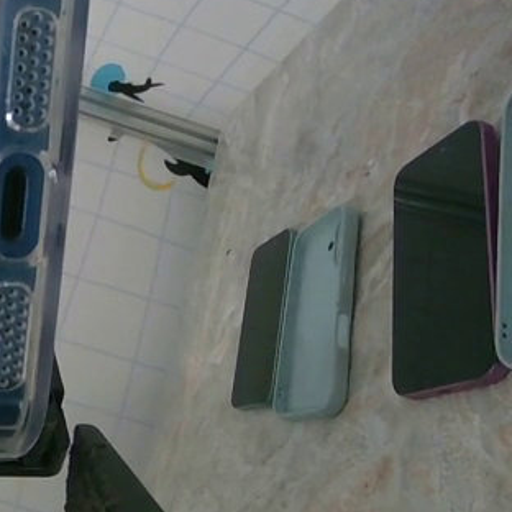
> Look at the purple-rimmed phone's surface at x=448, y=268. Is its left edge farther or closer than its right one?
farther
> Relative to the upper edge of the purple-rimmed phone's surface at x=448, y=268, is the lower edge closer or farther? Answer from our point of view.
closer
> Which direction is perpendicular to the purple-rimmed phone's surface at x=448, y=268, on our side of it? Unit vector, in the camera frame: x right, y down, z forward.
x=-0.88, y=-0.28, z=-0.38
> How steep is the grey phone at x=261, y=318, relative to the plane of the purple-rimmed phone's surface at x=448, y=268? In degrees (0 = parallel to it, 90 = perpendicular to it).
1 degree
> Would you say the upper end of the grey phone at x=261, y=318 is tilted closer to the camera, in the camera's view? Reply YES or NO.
NO
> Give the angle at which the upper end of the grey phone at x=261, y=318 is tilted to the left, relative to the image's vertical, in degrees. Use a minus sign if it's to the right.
-8
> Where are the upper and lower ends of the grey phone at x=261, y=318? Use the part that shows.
x=274, y=228 and x=248, y=410
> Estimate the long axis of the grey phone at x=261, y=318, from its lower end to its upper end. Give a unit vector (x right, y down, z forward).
x=0.14, y=-0.91, z=0.38
